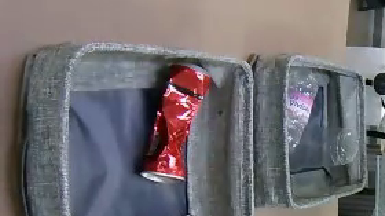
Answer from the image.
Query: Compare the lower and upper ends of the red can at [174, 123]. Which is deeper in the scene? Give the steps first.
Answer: Ends: lower [157, 182]; upper [193, 65]
Axis, upper to lower (right, down, forward): x=-0.28, y=0.94, z=-0.21
Result: Upper
